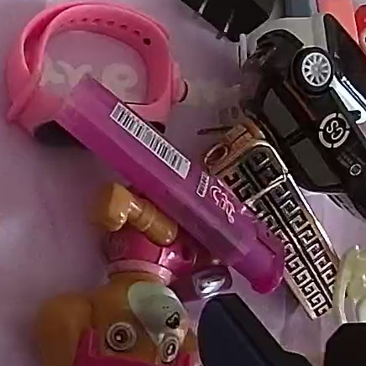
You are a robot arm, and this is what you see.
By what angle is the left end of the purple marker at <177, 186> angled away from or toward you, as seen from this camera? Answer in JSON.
{"direction": "toward", "degrees": 22}
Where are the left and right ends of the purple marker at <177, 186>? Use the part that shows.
<67, 96> and <283, 279>
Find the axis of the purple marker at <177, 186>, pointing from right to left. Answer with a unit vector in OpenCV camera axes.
(-0.72, -0.60, -0.36)
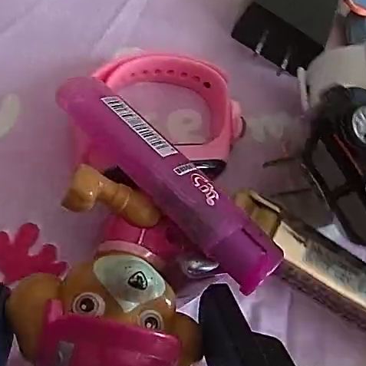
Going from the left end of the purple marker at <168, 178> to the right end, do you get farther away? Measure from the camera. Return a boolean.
False
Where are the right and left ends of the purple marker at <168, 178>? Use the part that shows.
<268, 277> and <65, 81>
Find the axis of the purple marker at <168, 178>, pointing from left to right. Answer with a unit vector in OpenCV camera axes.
(0.70, 0.67, -0.23)
